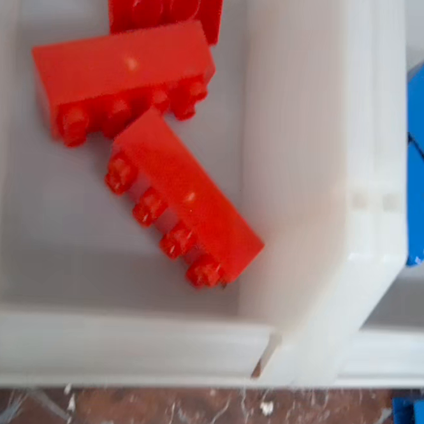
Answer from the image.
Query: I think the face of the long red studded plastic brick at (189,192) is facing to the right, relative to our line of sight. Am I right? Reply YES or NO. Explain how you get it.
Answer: Normal (right, down, forward): x=0.30, y=-0.22, z=-0.93
Result: YES
